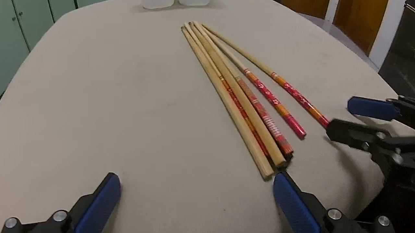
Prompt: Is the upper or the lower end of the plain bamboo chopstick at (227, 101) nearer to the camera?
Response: lower

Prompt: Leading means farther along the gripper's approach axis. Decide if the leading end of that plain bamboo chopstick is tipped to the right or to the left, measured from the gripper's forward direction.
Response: left

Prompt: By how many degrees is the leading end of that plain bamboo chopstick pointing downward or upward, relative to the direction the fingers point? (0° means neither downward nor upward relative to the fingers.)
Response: 32 degrees up

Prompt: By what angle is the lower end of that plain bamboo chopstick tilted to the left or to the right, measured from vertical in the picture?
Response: 30 degrees right

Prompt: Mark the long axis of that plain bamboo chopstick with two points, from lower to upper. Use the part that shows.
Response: (269, 178) and (182, 26)

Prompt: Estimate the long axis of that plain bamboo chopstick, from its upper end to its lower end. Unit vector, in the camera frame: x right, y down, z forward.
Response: x=0.31, y=0.71, z=-0.63

